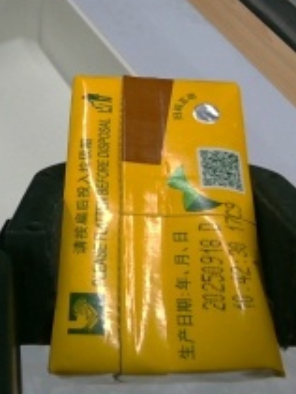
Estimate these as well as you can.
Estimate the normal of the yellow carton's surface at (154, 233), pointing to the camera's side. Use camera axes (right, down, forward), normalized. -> [0.09, -0.37, -0.93]
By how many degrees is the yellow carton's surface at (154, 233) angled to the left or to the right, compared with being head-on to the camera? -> to the right by 6 degrees
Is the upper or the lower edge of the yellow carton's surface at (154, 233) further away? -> the upper edge
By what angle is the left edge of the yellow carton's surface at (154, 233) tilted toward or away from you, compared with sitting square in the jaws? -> toward me by 1 degree
